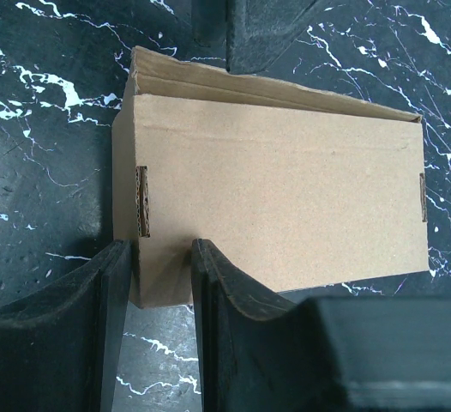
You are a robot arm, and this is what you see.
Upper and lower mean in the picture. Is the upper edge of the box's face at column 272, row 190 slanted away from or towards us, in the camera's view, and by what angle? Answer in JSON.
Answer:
{"direction": "away", "degrees": 4}
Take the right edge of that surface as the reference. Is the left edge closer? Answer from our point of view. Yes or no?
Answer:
Yes.
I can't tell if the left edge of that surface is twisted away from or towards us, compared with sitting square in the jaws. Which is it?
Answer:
Towards.
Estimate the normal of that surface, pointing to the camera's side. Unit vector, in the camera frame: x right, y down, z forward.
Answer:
x=0.47, y=-0.02, z=-0.88
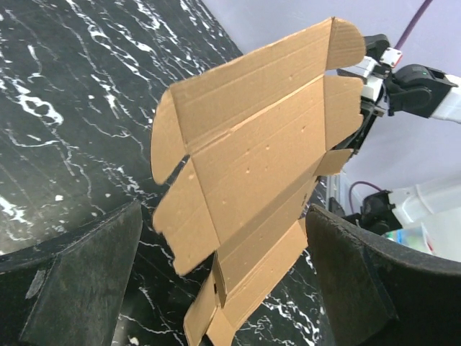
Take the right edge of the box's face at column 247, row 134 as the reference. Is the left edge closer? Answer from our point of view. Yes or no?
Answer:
Yes.
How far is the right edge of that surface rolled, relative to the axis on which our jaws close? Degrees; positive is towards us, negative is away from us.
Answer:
-46
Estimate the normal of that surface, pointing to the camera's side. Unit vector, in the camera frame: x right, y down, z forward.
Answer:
x=0.73, y=0.30, z=-0.61
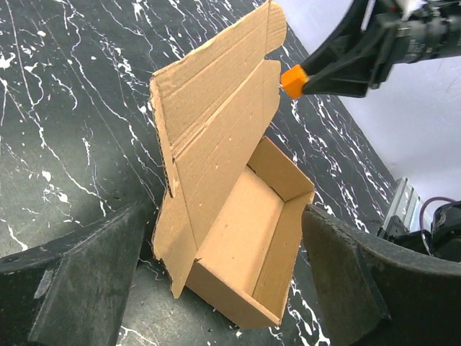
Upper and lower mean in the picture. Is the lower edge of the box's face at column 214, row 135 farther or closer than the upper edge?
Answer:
Farther.
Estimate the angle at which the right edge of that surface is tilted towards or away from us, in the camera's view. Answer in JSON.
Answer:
{"direction": "away", "degrees": 66}
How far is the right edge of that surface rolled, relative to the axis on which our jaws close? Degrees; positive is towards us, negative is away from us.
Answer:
-67
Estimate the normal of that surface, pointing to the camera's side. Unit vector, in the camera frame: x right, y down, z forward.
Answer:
x=0.92, y=0.19, z=-0.33
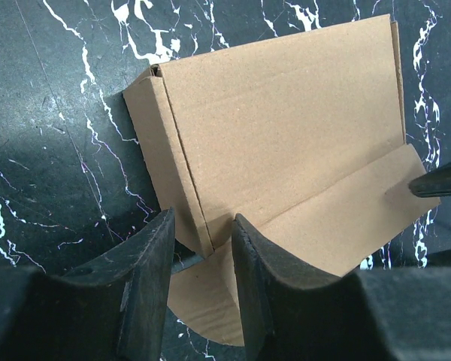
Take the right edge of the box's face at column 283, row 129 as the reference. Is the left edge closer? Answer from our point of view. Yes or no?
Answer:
Yes.
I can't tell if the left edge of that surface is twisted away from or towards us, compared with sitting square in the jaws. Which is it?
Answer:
Towards.
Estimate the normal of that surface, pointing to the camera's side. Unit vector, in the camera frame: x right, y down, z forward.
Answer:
x=0.54, y=0.10, z=-0.83
